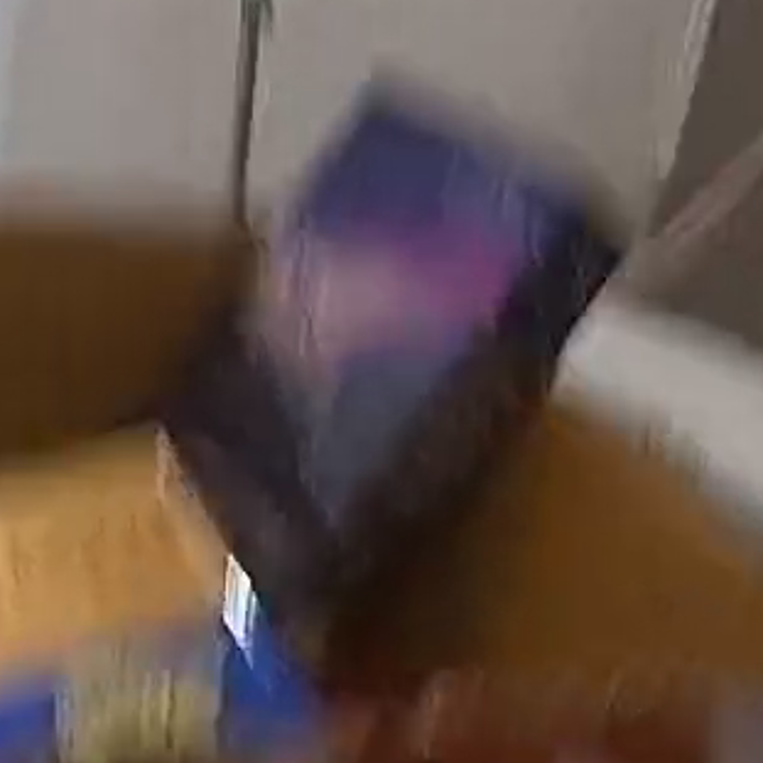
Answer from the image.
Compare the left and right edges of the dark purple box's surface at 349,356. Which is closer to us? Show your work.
Normal (right, down, forward): x=-0.55, y=-0.36, z=-0.75
Result: the right edge
